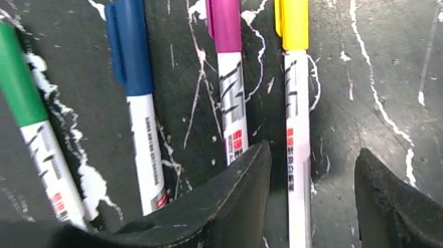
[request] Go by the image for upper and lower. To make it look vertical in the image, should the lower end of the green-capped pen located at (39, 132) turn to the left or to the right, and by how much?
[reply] turn it left by 20°
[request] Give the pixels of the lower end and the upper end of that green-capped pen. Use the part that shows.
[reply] (76, 233) and (1, 23)
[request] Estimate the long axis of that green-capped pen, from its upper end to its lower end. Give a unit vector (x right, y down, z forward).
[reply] [0.25, 0.95, 0.18]
